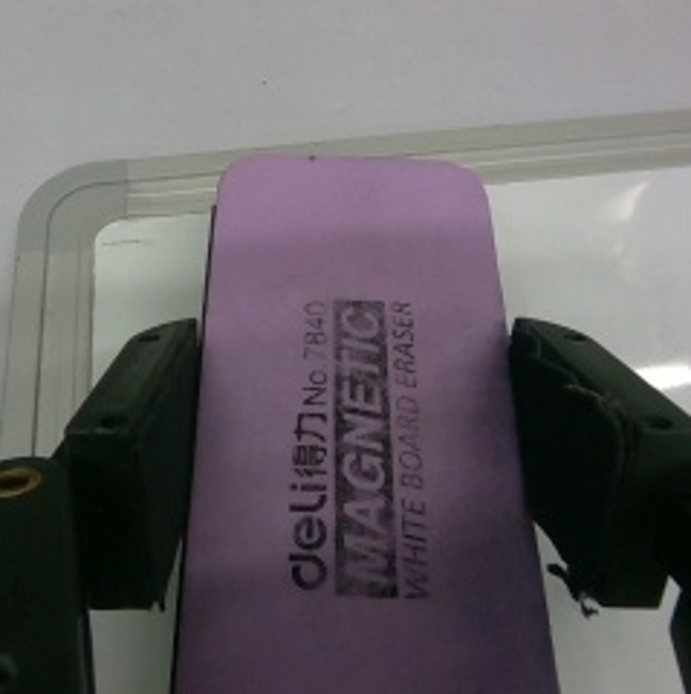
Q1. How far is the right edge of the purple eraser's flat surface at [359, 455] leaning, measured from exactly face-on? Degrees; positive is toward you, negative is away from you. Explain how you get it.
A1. Normal (right, down, forward): [0.11, -0.42, -0.90]
Result: -8

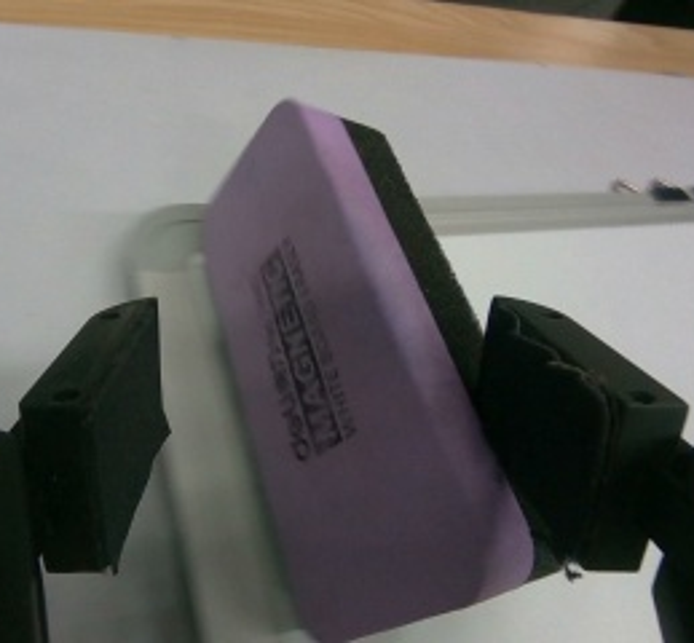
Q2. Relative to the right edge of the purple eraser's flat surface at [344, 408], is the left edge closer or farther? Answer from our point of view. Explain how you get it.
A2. Normal (right, down, forward): [-0.70, -0.06, -0.71]
Result: Farther.

